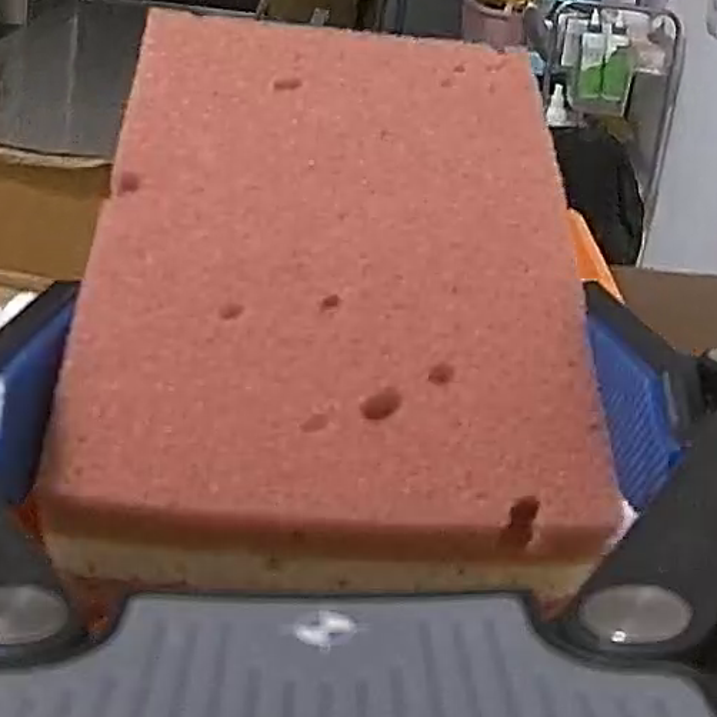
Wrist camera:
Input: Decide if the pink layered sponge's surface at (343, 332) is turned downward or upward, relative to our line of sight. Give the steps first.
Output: Normal (right, down, forward): [0.11, -0.61, -0.78]
Result: Upward
